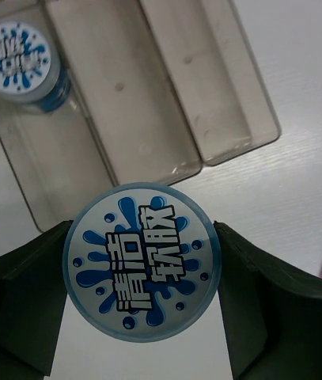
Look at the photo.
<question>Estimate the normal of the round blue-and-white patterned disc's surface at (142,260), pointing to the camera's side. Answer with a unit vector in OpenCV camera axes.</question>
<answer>[0.00, -0.12, -0.99]</answer>
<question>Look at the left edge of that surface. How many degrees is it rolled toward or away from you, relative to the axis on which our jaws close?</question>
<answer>Away from me by 1 degree</answer>
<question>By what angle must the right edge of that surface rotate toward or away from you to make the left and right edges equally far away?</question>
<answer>Turn it away from me by 4 degrees</answer>
